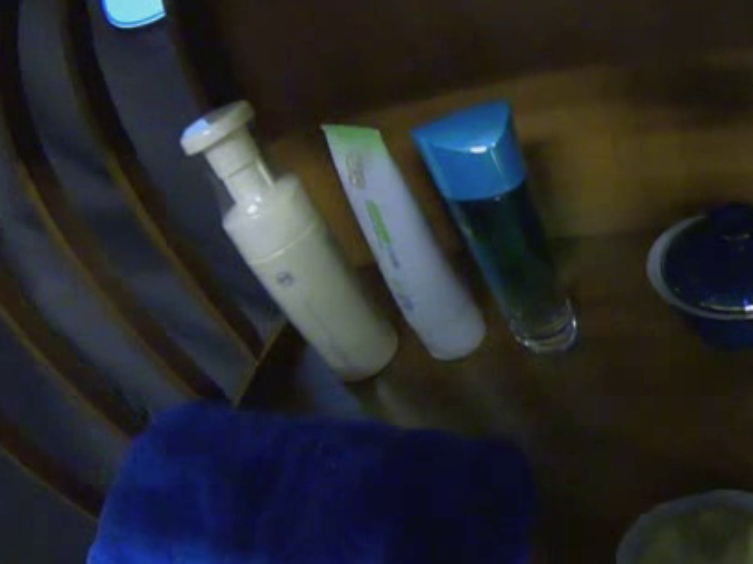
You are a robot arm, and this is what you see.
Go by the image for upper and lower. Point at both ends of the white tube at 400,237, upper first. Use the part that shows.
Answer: 344,116 and 467,356
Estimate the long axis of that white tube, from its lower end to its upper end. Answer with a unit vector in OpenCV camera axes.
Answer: [-0.45, -0.77, -0.45]
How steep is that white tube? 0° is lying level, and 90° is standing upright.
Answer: 86 degrees
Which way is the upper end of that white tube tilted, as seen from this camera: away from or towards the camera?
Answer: towards the camera
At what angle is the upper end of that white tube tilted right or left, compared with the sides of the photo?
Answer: 27 degrees left
